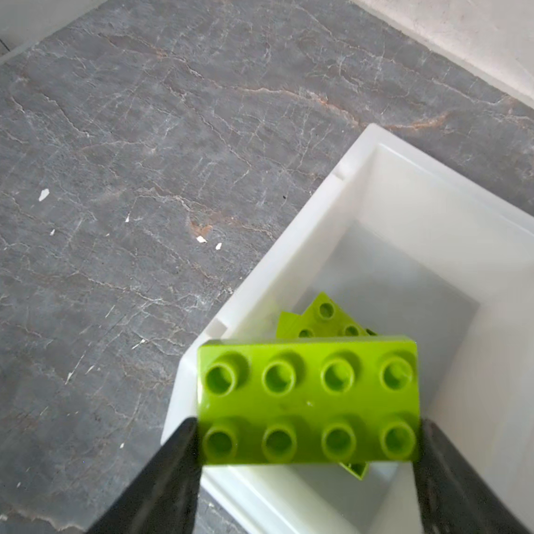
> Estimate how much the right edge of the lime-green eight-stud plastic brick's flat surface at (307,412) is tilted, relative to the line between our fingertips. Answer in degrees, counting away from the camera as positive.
-1
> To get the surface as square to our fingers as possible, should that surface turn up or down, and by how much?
Turn it down by 32°
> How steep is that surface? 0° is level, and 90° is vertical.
17°
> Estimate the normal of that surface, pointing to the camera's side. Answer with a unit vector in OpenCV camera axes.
(-0.15, -0.05, -0.99)
